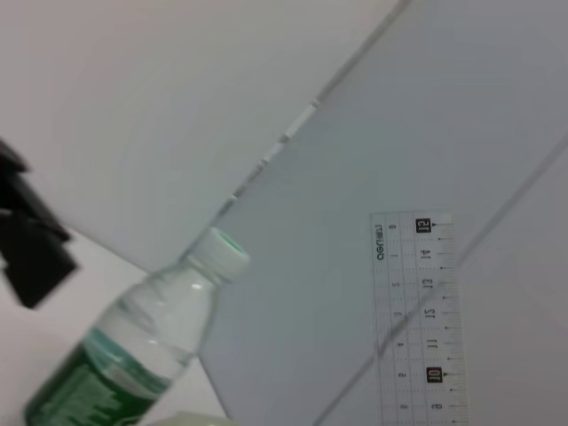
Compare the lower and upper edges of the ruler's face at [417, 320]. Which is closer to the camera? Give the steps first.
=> Normal (right, down, forward): (-0.64, -0.52, -0.57)
Result: The lower edge.
